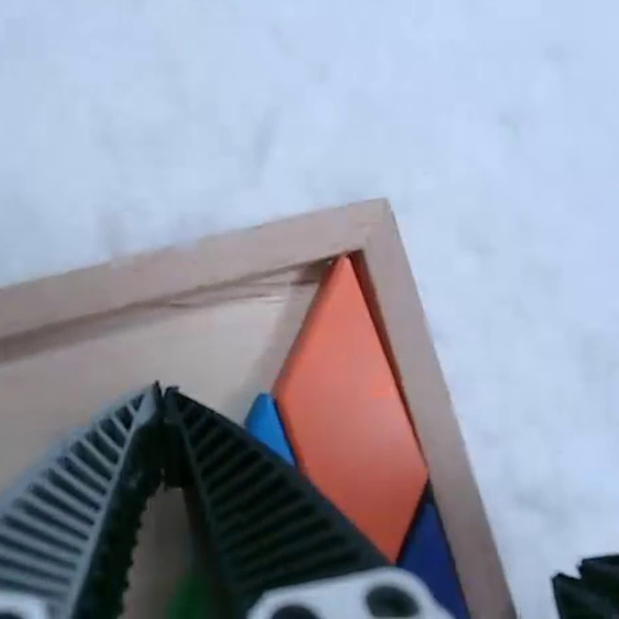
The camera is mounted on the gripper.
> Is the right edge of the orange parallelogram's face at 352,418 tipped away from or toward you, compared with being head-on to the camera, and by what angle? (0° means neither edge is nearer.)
Away from me by 22°.
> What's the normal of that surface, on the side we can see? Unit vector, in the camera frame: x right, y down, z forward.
(0.32, -0.19, -0.93)
